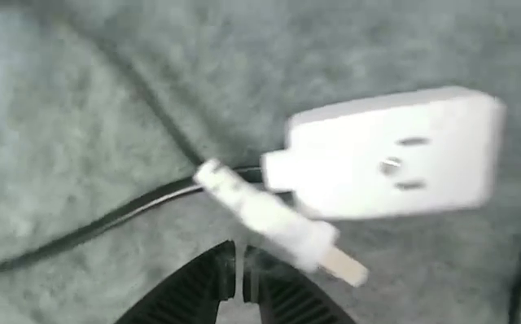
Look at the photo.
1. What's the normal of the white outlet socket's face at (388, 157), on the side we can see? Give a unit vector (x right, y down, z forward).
x=0.00, y=0.25, z=-0.97
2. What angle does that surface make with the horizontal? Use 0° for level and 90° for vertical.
3°
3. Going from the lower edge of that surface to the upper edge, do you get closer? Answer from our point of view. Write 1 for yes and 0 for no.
1
